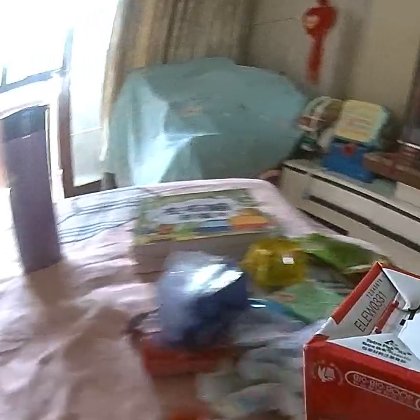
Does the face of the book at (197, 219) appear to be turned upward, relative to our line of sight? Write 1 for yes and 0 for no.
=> 1
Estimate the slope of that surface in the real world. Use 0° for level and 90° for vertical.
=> 2 deg
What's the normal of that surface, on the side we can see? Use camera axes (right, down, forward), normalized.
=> (-0.01, -0.94, -0.33)
